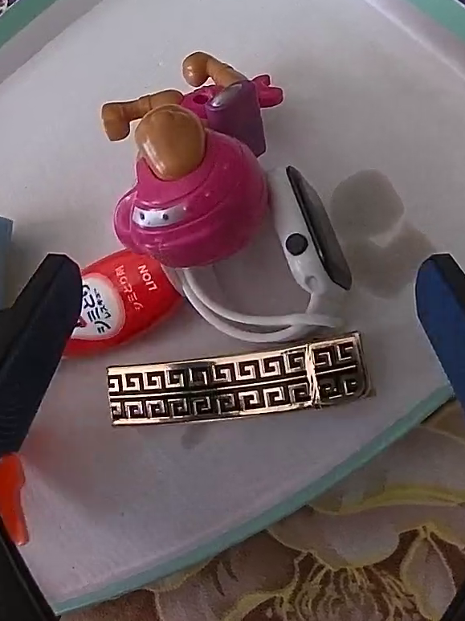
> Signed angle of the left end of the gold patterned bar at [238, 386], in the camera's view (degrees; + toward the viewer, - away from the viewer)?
-15
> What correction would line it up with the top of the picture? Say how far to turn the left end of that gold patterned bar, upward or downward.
turn it 8° upward
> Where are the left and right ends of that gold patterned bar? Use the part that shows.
[108, 397] and [366, 363]
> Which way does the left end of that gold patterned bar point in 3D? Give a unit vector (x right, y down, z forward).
[-0.96, 0.17, 0.23]
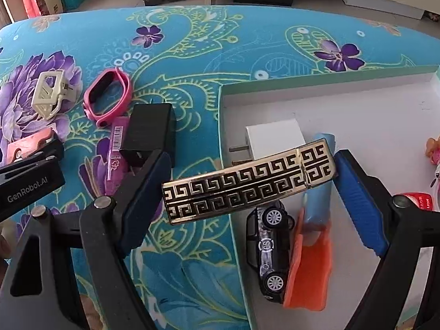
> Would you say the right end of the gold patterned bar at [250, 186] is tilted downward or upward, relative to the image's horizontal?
upward
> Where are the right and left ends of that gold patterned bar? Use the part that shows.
[332, 156] and [165, 207]
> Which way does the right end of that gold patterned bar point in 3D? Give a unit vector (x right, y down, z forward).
[0.96, -0.27, -0.01]
